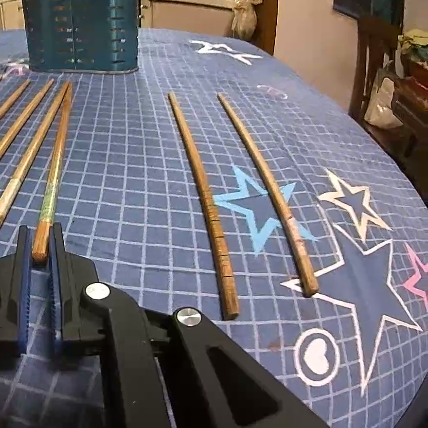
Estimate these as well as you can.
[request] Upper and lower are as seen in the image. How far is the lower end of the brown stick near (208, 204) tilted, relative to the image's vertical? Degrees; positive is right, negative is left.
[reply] 15
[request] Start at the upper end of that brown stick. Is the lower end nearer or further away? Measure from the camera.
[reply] nearer
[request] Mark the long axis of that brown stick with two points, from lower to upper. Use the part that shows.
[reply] (231, 319) and (169, 93)
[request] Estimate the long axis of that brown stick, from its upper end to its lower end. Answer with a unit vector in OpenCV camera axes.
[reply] (0.22, 0.69, -0.69)
